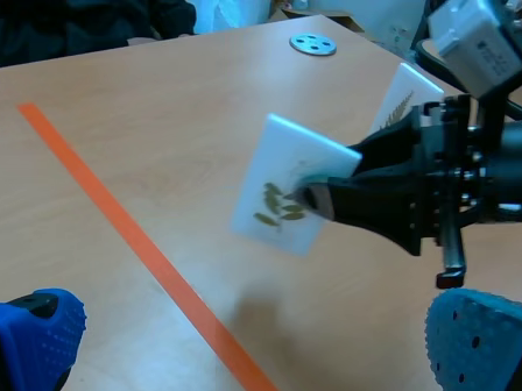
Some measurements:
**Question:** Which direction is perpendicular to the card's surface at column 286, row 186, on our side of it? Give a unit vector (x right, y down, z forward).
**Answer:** x=-0.13, y=0.53, z=-0.84

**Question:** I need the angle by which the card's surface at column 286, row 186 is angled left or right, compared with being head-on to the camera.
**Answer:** Left by 6°

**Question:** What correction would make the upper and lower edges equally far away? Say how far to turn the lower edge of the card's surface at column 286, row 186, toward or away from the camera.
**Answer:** Turn it toward the camera by 31°

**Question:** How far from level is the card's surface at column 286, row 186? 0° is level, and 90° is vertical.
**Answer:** 84°

